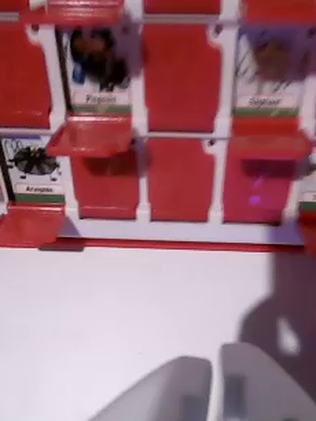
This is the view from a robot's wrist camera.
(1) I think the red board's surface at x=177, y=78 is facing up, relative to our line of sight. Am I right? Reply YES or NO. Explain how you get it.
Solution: Normal (right, down, forward): (-0.07, 0.49, -0.87)
Result: NO
